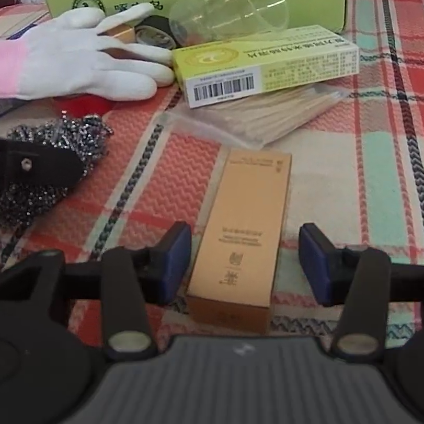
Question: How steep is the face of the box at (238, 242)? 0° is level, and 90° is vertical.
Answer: 1°

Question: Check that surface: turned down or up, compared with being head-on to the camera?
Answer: Up

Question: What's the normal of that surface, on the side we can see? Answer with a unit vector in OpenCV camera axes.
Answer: (-0.12, -0.63, -0.77)

